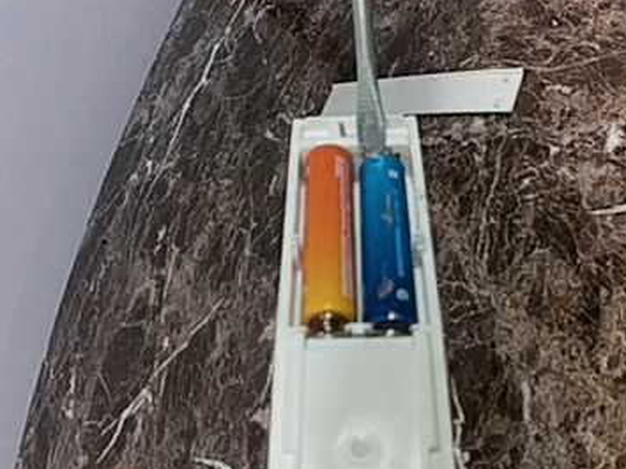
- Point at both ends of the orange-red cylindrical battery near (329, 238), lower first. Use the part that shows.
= (326, 332) and (332, 145)
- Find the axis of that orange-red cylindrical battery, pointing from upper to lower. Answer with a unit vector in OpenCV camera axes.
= x=-0.05, y=0.77, z=-0.64
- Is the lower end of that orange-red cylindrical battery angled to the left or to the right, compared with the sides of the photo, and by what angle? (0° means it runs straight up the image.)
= 2 degrees left.
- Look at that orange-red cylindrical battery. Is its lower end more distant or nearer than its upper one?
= Nearer.
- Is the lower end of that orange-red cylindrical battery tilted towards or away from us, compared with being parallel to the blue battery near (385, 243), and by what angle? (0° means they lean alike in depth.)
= 0 degrees.
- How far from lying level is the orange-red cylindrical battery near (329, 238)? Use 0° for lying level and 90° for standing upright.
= 6 degrees.
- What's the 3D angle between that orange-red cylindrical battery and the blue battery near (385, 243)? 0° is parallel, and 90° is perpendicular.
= 1 degree.
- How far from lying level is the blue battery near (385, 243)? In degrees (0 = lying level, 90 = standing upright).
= 6 degrees.
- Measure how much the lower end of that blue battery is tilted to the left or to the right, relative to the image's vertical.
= 4 degrees right.
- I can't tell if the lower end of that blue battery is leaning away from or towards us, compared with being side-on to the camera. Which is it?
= Towards.
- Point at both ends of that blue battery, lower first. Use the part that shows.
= (391, 331) and (380, 155)
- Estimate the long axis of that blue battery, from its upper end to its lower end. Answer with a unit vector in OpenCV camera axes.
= x=-0.03, y=0.77, z=-0.64
